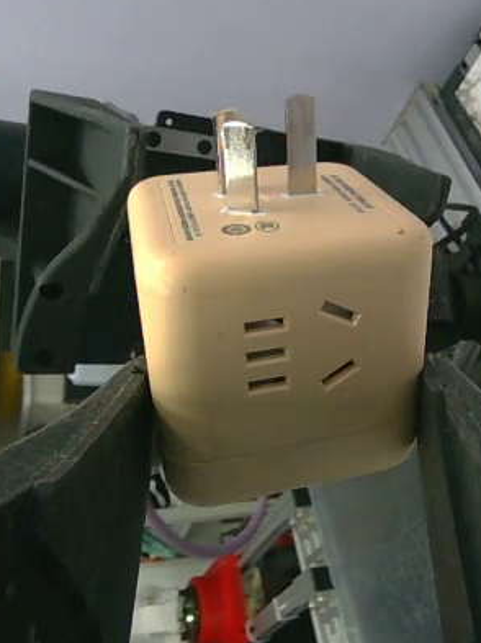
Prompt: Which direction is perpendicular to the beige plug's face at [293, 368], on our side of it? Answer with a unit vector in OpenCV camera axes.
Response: (0.17, 0.46, -0.87)

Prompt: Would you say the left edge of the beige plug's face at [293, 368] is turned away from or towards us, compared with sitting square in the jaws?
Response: Towards.

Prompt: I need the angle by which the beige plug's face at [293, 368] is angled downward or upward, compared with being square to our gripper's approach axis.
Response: 24° up.

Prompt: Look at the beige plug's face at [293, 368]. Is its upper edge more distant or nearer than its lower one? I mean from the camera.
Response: Nearer.

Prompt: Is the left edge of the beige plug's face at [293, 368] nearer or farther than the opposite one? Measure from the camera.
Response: Nearer.

